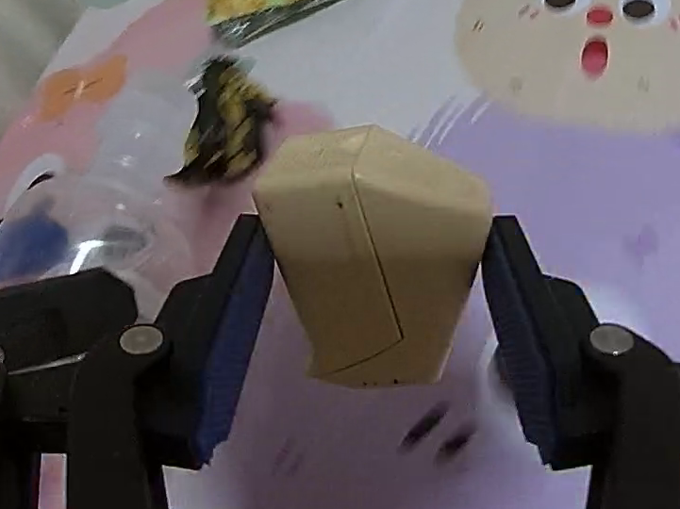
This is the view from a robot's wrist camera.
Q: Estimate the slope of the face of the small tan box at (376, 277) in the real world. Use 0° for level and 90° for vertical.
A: 63°
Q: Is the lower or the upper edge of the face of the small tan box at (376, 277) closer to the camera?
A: upper
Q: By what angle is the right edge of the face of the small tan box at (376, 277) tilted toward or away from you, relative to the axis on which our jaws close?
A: toward by 1°
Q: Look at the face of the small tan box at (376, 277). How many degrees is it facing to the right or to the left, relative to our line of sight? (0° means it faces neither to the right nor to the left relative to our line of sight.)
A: left by 2°
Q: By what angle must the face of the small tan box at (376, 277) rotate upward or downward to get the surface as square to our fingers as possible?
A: turn it up by 6°
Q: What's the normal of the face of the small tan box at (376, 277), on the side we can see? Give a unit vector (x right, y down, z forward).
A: [-0.08, 0.63, -0.77]
